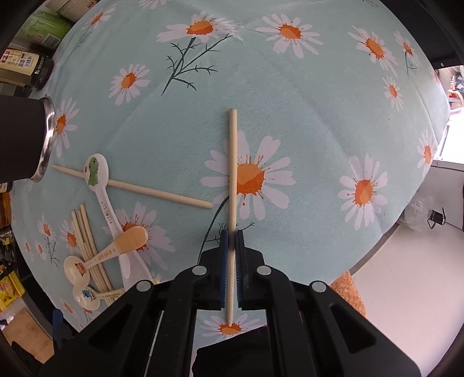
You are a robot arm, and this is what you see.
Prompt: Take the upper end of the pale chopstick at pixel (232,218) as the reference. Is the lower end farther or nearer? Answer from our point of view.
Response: farther

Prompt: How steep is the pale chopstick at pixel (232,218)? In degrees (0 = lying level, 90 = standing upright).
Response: 0 deg

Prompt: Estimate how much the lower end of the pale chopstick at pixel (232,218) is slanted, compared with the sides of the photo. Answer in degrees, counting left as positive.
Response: 1

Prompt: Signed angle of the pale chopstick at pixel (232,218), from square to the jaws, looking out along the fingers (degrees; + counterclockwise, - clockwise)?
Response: 0

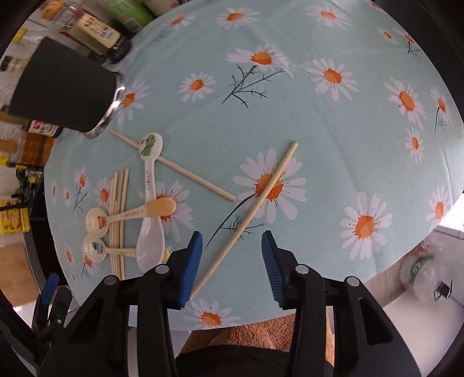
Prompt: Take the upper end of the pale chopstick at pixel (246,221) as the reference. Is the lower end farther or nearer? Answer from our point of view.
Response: farther

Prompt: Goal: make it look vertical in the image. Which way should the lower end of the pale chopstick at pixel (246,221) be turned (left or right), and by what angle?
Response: turn it right by 35 deg

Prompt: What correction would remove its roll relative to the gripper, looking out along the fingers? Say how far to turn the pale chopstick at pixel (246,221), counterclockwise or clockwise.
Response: turn it counterclockwise by 32 deg

